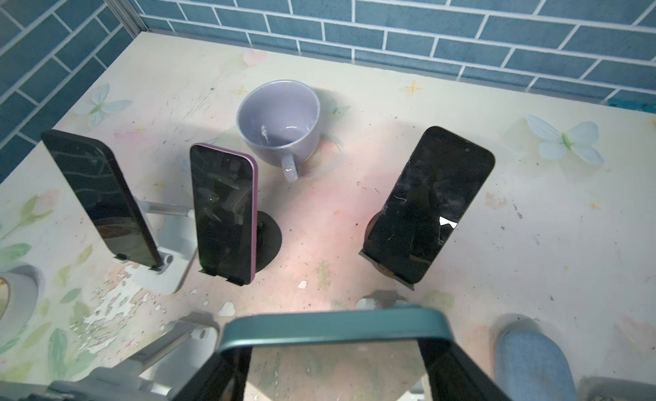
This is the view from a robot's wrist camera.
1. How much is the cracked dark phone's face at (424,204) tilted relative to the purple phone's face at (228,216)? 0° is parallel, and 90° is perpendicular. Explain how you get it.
Normal (right, down, forward): [-0.33, 0.08, -0.94]
Other normal: [-0.25, 0.35, -0.90]
Result: 16°
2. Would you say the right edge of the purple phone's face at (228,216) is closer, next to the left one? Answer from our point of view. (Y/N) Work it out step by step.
Normal (right, down, forward): [-0.25, 0.35, -0.90]
Result: Y
